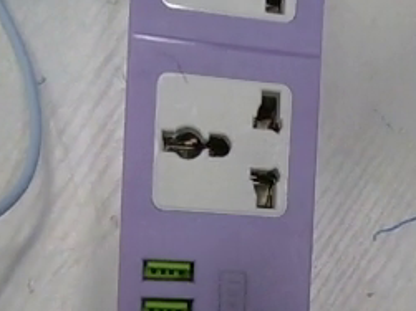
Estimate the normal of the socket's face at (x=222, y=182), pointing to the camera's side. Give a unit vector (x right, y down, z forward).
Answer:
[0.11, -0.23, -0.97]
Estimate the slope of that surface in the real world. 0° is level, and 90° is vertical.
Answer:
4 degrees
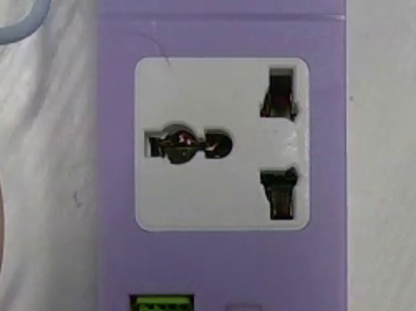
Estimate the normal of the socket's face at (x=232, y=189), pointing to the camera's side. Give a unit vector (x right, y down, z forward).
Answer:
[-0.08, -0.14, -0.99]
